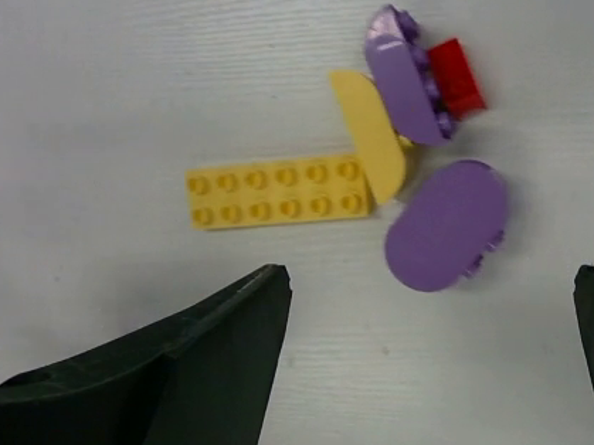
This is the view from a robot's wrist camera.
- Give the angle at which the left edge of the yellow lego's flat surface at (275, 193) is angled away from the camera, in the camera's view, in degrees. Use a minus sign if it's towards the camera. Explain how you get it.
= Normal (right, down, forward): [-0.39, 0.17, -0.91]
Result: 25
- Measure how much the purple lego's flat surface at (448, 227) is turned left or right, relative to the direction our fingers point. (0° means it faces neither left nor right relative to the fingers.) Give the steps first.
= Normal (right, down, forward): [-0.38, 0.13, -0.91]
Fingers: [0.15, -0.78, 0.61]
Result: Left by 11°
